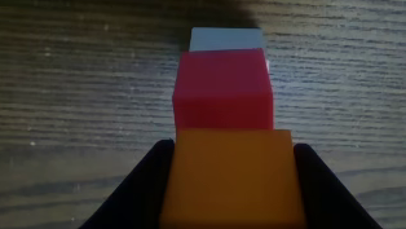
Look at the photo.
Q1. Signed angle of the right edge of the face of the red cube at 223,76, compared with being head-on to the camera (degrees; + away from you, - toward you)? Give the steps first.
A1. Normal (right, down, forward): (-0.06, -0.81, -0.59)
Result: -4

